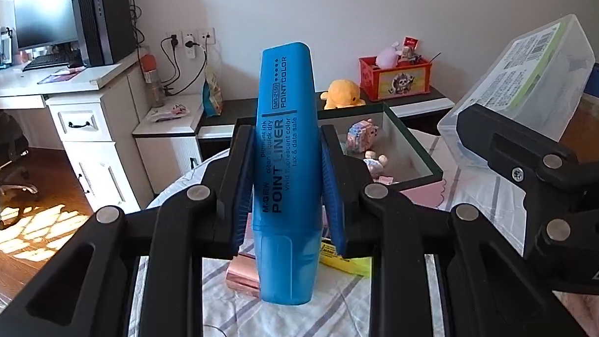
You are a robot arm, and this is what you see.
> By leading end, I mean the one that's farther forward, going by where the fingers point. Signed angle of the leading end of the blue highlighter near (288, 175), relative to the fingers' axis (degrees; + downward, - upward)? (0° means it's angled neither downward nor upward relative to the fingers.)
-43
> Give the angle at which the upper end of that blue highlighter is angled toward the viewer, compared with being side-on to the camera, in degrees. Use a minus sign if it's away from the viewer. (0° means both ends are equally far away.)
-11
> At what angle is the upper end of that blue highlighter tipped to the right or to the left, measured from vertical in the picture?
right by 1°
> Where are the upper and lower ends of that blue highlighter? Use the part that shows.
(289, 42) and (286, 304)
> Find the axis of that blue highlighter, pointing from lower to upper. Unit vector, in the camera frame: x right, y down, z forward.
x=-0.01, y=-0.98, z=0.19
